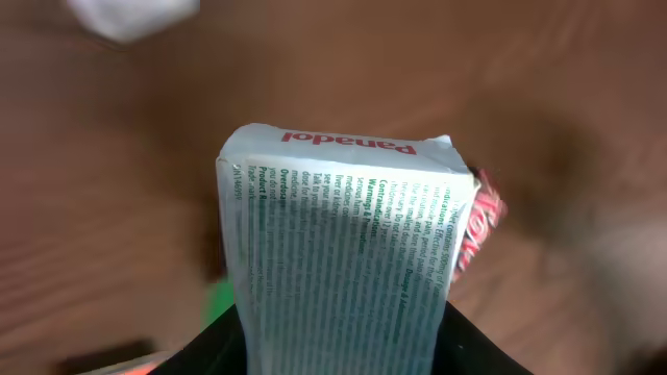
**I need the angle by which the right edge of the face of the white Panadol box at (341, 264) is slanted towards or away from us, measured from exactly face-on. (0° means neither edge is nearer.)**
Towards by 2 degrees.

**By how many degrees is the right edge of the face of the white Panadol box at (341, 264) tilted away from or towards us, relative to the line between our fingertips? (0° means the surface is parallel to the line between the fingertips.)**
Towards by 2 degrees.

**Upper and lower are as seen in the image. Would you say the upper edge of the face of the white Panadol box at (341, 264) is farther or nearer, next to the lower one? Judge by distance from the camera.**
Nearer.

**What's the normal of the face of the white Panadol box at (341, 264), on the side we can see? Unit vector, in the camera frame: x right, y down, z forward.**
x=-0.05, y=0.30, z=-0.95

